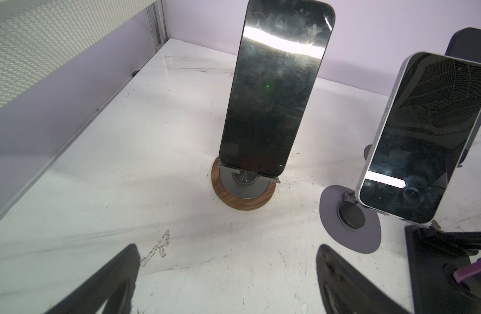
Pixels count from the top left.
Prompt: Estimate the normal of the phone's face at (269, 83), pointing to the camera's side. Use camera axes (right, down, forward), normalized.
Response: x=-0.05, y=0.37, z=-0.93

